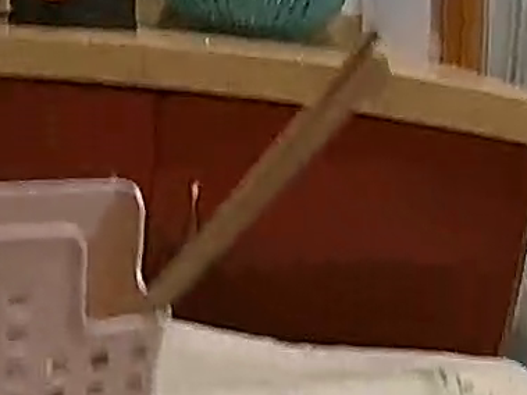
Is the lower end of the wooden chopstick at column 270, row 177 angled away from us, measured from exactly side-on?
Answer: yep
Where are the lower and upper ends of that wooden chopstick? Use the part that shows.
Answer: column 149, row 309 and column 384, row 42
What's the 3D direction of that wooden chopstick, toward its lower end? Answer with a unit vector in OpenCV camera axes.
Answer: [-0.68, 0.70, 0.22]
